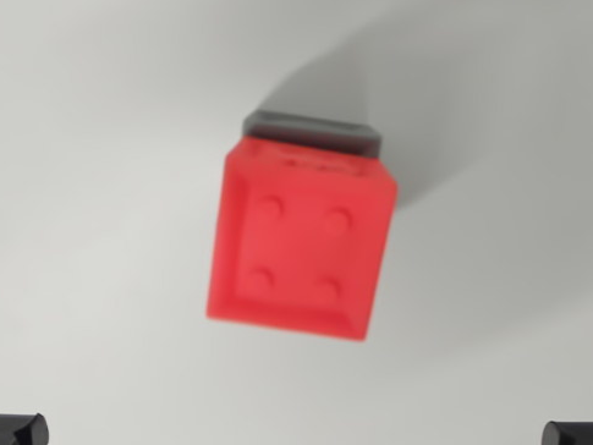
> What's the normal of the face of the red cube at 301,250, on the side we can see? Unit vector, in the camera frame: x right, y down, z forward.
[-0.02, 0.22, -0.97]
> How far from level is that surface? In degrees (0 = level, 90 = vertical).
0 deg
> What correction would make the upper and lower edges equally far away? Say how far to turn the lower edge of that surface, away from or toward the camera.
turn it toward the camera by 15 deg
